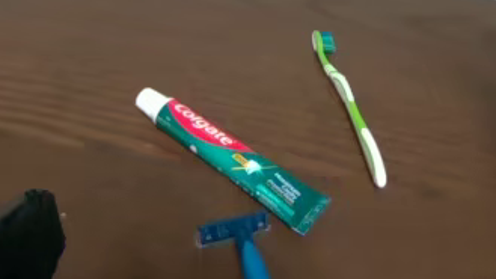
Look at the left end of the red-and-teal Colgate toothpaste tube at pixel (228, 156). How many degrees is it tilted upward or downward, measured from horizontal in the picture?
up by 35 deg

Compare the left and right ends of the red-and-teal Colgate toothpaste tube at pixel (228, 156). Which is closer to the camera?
right

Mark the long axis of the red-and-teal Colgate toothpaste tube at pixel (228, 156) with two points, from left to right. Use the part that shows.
(139, 93) and (318, 219)

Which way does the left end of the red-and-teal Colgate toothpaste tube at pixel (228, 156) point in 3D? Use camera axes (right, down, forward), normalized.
[-0.79, -0.53, 0.31]

